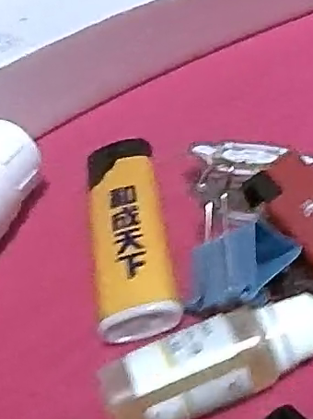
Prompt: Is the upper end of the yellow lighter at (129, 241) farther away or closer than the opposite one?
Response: farther away

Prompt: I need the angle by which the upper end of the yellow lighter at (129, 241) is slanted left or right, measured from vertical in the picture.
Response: left by 9°

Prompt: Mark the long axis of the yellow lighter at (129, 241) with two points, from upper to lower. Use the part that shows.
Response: (115, 142) and (146, 339)

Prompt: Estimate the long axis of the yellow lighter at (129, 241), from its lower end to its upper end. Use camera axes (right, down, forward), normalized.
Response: x=-0.14, y=-0.65, z=0.74

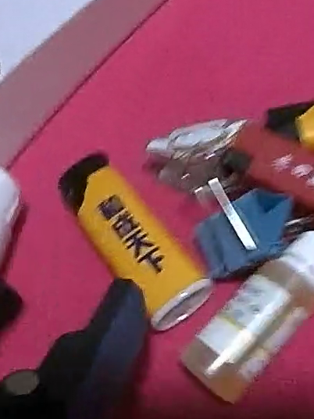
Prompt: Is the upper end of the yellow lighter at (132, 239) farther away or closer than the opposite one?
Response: farther away

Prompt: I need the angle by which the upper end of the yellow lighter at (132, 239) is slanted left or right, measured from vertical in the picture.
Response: left by 38°

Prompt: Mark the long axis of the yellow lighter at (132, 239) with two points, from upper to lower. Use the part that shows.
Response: (75, 163) and (193, 313)

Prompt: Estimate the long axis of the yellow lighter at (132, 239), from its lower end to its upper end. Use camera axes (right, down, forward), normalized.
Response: x=-0.52, y=-0.58, z=0.63

